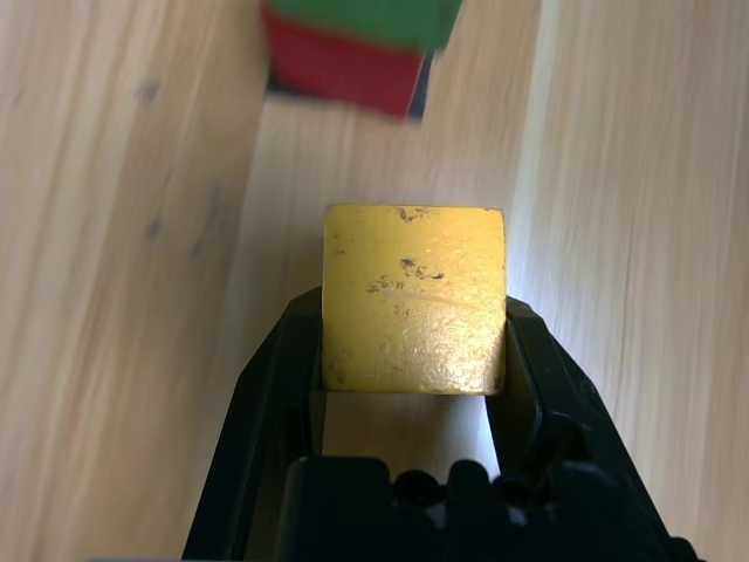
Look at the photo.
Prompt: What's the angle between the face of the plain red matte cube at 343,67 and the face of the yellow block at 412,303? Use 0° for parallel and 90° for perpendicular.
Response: 89°

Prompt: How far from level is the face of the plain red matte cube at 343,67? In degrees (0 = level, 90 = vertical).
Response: 89°

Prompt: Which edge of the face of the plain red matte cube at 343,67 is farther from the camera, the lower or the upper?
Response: lower

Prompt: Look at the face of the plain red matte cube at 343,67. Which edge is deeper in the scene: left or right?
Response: left

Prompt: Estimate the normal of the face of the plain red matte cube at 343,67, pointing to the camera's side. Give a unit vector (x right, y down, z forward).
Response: [-0.29, 0.95, -0.12]

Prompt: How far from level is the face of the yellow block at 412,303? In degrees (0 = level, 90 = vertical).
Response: 2°

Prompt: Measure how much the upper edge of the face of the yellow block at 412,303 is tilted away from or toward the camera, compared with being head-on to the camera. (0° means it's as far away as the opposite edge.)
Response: 4° away

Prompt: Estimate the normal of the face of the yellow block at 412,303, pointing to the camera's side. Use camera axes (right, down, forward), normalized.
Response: [0.00, -0.11, -0.99]

